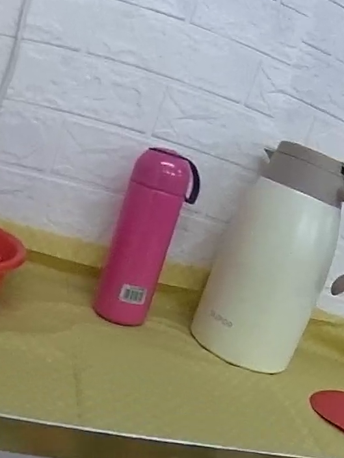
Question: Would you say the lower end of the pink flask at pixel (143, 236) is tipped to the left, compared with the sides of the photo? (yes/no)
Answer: yes

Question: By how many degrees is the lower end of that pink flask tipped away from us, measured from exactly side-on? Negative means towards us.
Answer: 7

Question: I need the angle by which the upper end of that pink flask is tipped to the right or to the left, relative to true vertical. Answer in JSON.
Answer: {"direction": "right", "degrees": 1}

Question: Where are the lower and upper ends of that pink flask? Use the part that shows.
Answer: (114, 322) and (174, 151)

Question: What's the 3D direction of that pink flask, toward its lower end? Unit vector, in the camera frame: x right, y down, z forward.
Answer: [-0.34, 0.94, 0.09]

